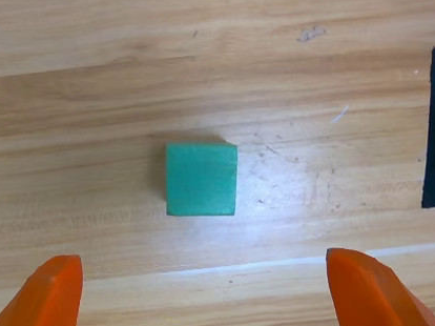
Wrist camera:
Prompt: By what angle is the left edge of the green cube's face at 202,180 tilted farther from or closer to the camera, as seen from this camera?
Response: Closer to the camera by 5°.

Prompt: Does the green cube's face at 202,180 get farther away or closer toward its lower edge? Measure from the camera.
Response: Farther away.

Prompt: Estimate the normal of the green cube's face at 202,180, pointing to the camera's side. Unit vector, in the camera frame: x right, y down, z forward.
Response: [0.12, 0.12, -0.99]

